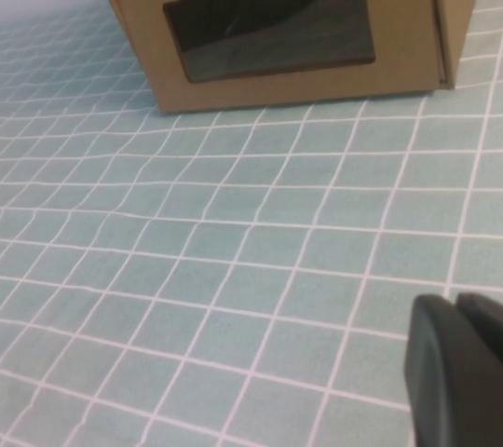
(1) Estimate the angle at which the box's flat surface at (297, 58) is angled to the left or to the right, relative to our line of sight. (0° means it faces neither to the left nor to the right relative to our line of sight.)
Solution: 22 degrees left.
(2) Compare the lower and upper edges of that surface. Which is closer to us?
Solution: Upper.
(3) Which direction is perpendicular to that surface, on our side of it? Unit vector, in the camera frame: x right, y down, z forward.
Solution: [-0.39, 0.68, -0.63]
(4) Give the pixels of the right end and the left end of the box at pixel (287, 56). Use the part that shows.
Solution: (469, 47) and (116, 64)
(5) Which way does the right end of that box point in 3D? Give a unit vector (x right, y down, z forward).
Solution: [0.89, 0.10, -0.44]
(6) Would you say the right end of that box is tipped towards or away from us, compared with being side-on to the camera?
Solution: Towards.
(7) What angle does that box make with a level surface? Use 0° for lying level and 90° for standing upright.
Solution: 4 degrees.
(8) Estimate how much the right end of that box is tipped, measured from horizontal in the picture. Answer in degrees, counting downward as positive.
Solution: -3
